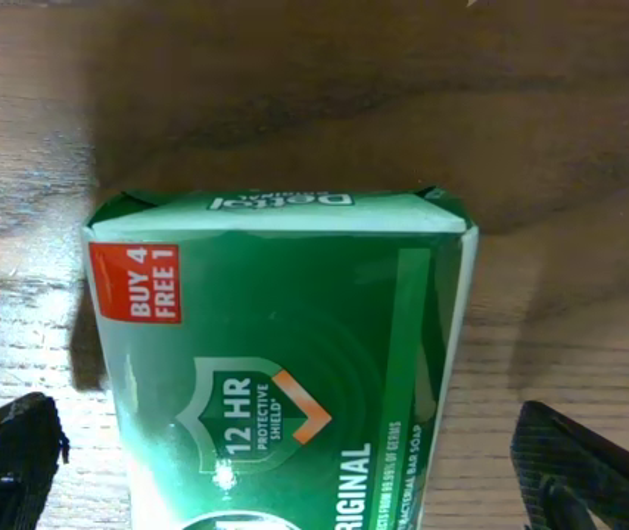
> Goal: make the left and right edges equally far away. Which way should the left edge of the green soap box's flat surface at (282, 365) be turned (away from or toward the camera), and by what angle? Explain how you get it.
Normal (right, down, forward): x=0.07, y=0.34, z=-0.94
Result: turn it away from the camera by 1°
